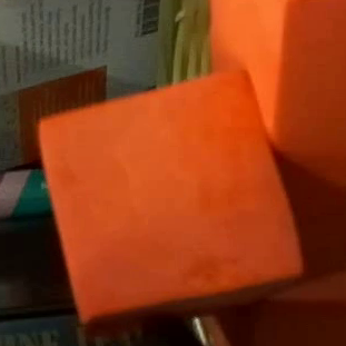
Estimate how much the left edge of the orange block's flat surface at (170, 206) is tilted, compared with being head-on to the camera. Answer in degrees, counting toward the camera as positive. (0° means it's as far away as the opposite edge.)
3
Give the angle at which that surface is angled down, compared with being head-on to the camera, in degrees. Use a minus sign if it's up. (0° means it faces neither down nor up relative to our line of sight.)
-17
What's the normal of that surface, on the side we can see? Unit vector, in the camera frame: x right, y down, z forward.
x=0.05, y=-0.33, z=-0.94
